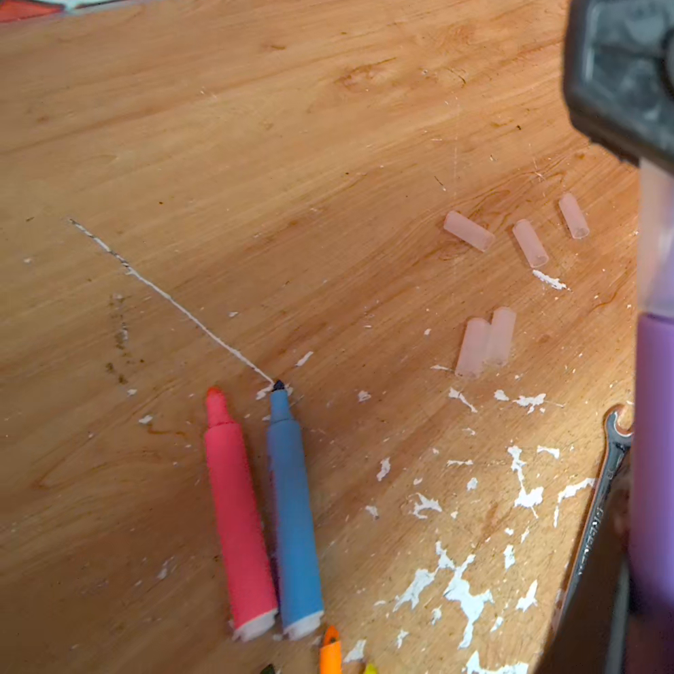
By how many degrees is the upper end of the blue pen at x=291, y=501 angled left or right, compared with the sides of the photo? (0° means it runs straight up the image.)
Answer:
Left by 6 degrees
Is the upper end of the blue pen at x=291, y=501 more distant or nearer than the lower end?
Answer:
More distant
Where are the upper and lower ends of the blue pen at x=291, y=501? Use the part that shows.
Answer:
x=278, y=380 and x=305, y=636
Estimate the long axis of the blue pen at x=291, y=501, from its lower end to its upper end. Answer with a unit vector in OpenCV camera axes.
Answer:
[-0.17, -0.86, 0.48]
